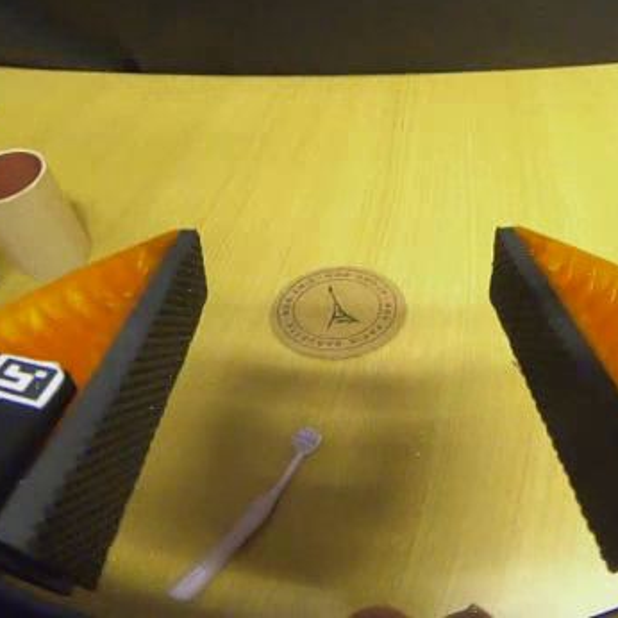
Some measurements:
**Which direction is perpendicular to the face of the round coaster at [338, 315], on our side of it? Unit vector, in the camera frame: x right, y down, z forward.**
(-0.16, -0.54, -0.83)

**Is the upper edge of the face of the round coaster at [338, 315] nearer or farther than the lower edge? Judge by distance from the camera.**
farther

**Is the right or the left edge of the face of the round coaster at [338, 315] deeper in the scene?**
the left edge

